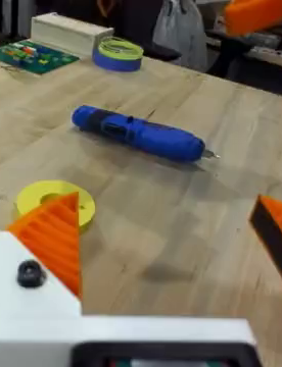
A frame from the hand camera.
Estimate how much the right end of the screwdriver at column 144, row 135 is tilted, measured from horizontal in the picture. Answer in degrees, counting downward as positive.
17

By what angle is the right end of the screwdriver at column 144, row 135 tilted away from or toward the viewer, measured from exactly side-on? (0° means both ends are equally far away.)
toward the viewer by 10 deg

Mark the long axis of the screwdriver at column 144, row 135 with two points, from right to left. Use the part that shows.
column 218, row 158 and column 73, row 113

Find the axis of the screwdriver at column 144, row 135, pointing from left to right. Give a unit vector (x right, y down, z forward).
[0.93, 0.33, -0.14]

